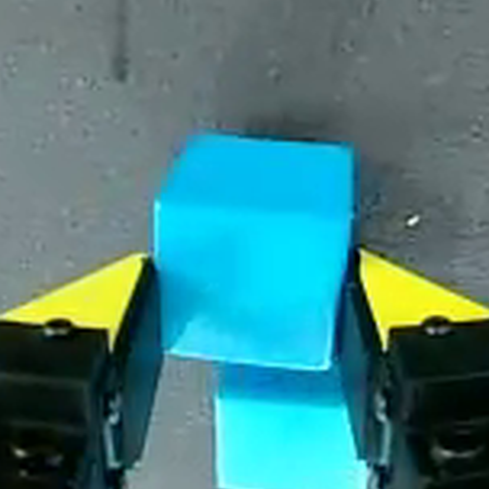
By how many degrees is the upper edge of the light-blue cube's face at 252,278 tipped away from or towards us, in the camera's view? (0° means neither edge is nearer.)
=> Towards by 31 deg
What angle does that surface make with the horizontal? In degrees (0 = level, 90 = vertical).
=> 2 deg
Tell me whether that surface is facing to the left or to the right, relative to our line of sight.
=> Left
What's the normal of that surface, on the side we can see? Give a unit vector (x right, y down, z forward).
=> (-0.13, 0.47, -0.87)
